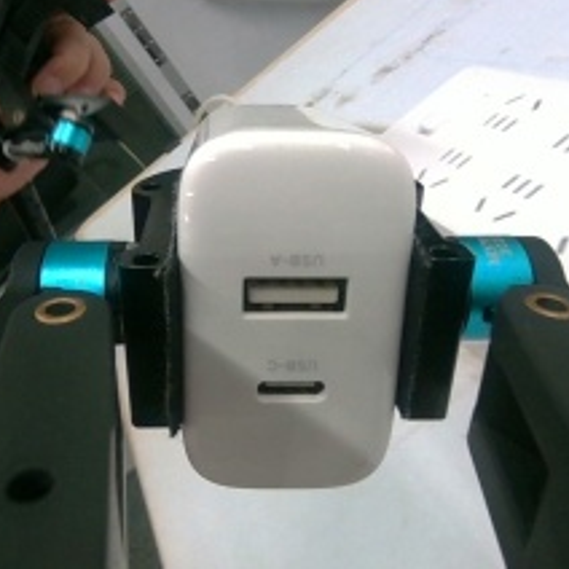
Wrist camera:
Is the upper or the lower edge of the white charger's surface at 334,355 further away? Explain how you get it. Normal (right, down, forward): (0.08, 0.34, -0.94)
Result: lower
